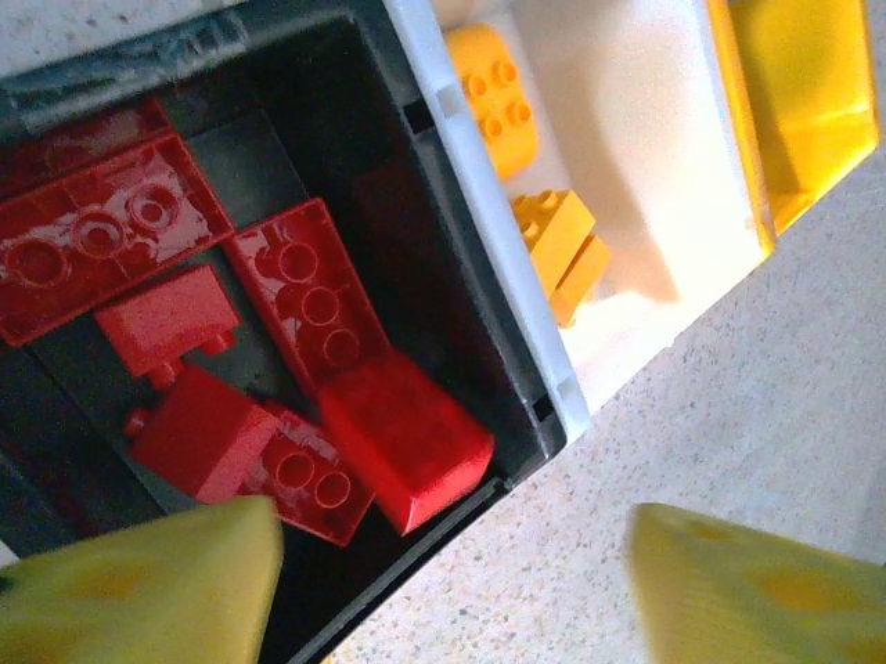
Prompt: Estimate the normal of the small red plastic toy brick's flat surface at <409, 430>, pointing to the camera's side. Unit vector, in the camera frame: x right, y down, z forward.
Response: [0.02, -0.70, -0.71]

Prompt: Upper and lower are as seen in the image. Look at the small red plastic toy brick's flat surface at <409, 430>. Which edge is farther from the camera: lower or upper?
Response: The upper edge.

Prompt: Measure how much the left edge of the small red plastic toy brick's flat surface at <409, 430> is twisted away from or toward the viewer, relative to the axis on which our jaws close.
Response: 2° toward the viewer.

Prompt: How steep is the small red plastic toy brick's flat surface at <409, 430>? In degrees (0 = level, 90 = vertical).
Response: 58°.

